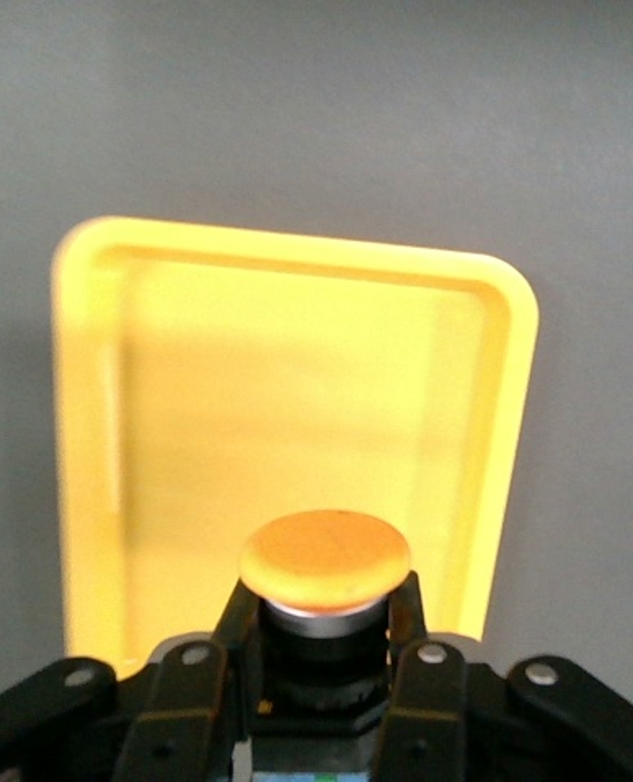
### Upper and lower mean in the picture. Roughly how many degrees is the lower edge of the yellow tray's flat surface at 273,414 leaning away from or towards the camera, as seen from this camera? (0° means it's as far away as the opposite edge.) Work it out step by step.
Normal (right, down, forward): [-0.07, 0.27, -0.96]
Result: 18 deg away

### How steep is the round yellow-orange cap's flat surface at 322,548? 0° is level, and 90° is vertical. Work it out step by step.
Normal (right, down, forward): [-0.06, -0.94, -0.34]
Up: [-0.07, 0.27, -0.96]
Result: 86 deg

